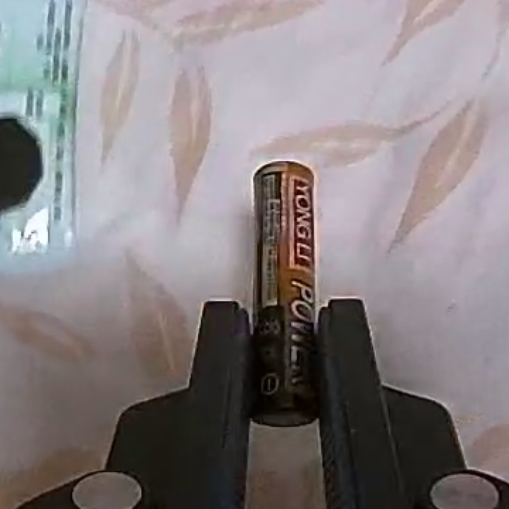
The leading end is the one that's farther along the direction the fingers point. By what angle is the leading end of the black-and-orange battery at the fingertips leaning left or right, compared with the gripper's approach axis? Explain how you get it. Ends: upper (286, 161); lower (287, 424)
Axis, lower to upper (right, down, forward): [0.02, -0.83, 0.56]
Fingers: [0.01, -0.42, 0.91]
Result: right by 1 deg
